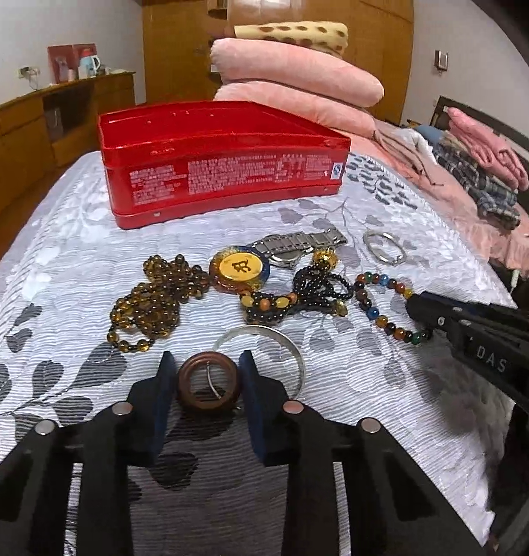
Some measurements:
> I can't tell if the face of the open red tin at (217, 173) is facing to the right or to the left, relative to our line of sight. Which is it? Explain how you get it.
Normal (right, down, forward): x=0.50, y=0.66, z=-0.56
Result: right
